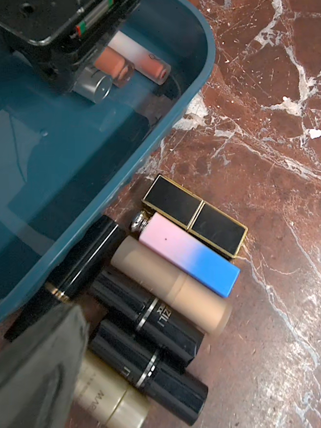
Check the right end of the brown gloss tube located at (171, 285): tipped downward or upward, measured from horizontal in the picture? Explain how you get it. Ends: right (225, 325); left (118, 247)
Result: Downward
